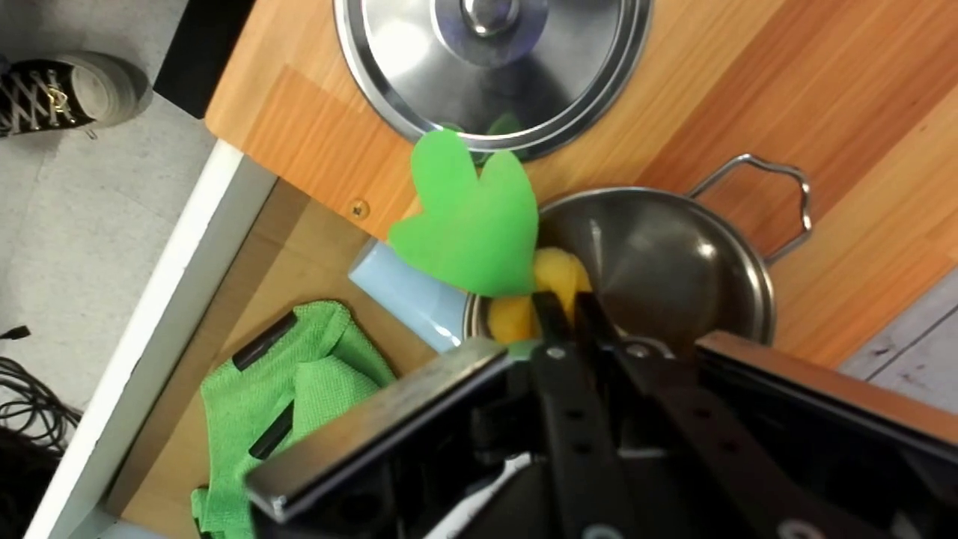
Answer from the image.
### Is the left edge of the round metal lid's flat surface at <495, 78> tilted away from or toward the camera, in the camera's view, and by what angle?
Away by 3°.

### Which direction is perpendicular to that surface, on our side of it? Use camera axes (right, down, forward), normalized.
[-0.08, 0.38, -0.92]

